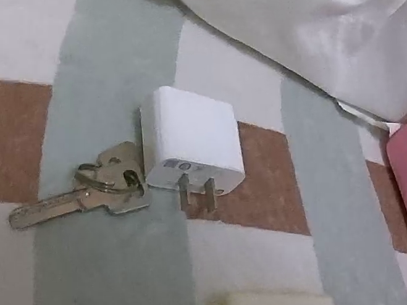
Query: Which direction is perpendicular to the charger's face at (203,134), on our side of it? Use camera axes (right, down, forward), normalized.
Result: (0.47, -0.53, -0.70)
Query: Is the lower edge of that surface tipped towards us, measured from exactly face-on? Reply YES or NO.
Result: YES
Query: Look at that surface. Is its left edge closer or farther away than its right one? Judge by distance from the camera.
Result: Closer
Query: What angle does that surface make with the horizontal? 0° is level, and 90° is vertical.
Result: 5°
